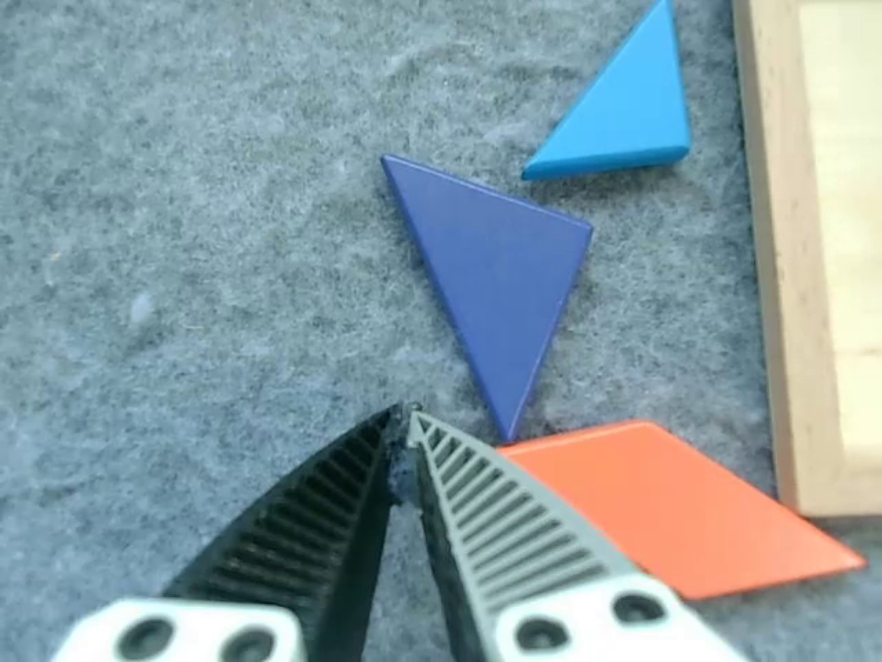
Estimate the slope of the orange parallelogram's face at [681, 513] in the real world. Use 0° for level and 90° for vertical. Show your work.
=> Normal (right, down, forward): (-0.09, -0.09, -0.99)
Up: (-0.08, -0.07, -0.99)
Result: 1°
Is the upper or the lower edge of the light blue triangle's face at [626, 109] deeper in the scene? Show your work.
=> Normal (right, down, forward): (-0.07, -0.08, -0.99)
Result: the upper edge
